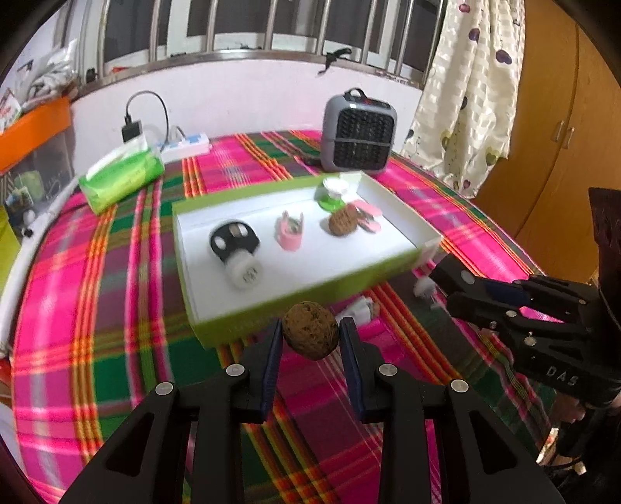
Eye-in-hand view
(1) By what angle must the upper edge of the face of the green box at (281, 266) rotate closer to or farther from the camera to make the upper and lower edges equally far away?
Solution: turn it closer to the camera by 42°
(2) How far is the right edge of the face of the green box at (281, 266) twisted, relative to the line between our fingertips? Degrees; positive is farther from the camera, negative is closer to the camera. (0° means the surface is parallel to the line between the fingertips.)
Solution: 6
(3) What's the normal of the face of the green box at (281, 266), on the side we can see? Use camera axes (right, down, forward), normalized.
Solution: (0.13, -0.72, -0.68)
